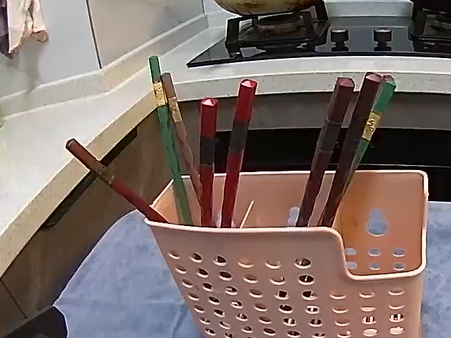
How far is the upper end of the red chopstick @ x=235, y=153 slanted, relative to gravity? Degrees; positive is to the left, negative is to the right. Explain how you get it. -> Ends: upper x=249, y=79; lower x=225, y=227
Axis, lower to upper (right, down, forward): (0.09, -0.77, -0.63)
Up: (-0.23, -0.86, -0.45)
Result: -17
